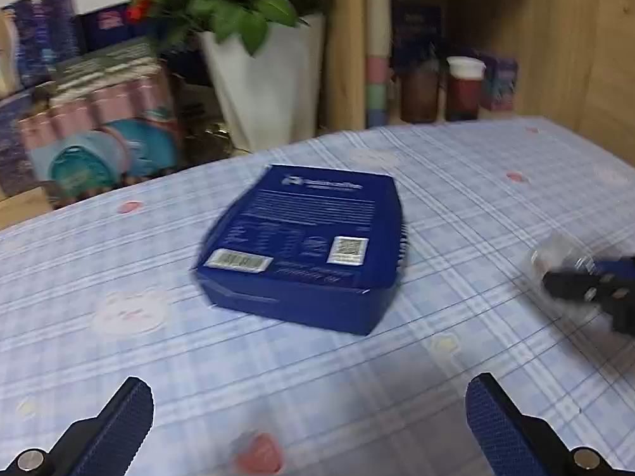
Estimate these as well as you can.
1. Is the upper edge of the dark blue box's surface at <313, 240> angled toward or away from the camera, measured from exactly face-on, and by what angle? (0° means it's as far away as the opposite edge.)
52° away
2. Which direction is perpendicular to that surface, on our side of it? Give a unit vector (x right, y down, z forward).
[-0.01, -0.79, -0.62]
